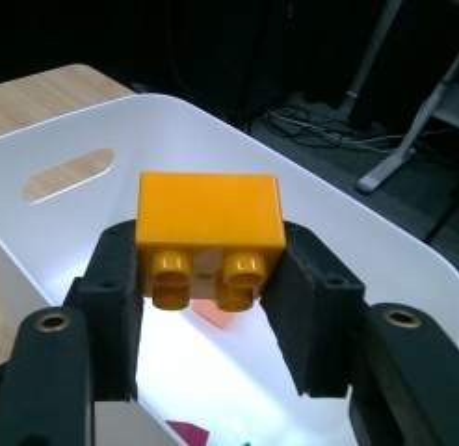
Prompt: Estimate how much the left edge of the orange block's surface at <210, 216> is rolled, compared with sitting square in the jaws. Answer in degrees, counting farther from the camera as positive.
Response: 0

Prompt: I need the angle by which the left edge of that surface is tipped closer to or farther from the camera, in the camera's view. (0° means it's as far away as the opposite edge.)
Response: closer to the camera by 6°

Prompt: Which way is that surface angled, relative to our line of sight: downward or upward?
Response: upward

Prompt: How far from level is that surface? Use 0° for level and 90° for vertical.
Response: 12°

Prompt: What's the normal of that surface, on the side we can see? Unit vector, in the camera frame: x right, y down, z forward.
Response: x=0.12, y=-0.59, z=-0.80

